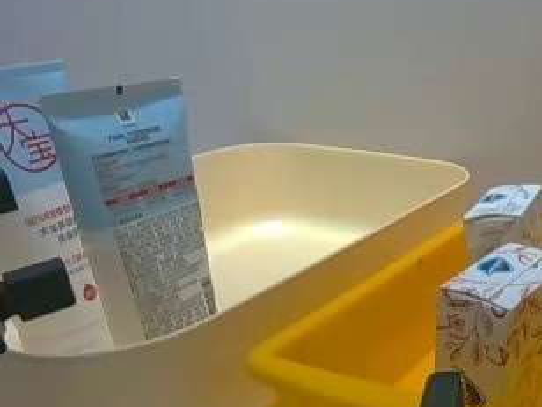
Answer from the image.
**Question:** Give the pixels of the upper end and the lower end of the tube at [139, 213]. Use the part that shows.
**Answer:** [108, 83] and [168, 335]

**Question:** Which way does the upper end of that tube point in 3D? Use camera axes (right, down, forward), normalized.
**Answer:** [-0.12, -0.94, -0.32]

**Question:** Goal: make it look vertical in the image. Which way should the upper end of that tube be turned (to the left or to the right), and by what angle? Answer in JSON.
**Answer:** {"turn": "right", "degrees": 13}

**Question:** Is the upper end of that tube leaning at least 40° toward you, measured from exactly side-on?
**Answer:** no

